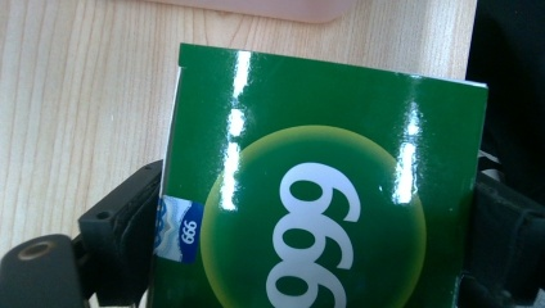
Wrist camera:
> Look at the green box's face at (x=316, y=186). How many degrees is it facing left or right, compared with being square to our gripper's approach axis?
Left by 1 degree.
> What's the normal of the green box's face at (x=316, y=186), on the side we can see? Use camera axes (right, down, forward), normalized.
(-0.02, 0.05, -1.00)
